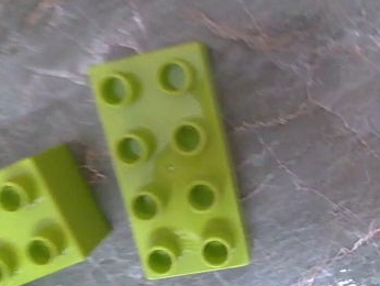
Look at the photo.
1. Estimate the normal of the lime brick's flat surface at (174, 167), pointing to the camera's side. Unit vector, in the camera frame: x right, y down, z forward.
(-0.20, 0.17, -0.97)
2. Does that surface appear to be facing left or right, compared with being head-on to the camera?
Left.
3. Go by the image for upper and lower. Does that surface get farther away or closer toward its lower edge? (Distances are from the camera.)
Farther away.
